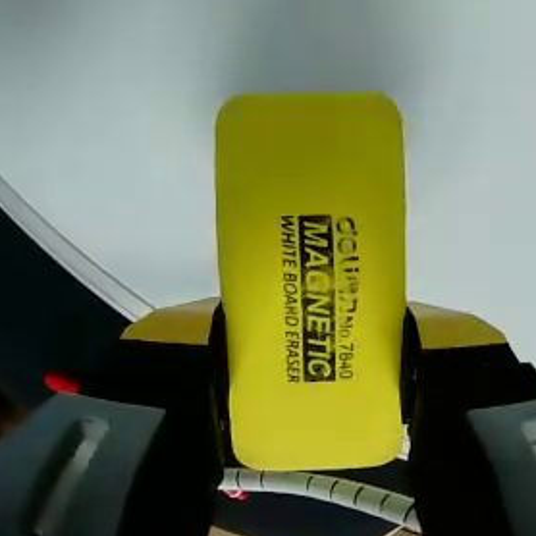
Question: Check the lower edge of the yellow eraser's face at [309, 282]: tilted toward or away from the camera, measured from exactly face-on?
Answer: away

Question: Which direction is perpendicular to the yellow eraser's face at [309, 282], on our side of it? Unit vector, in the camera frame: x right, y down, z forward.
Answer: [-0.06, 0.12, -0.99]

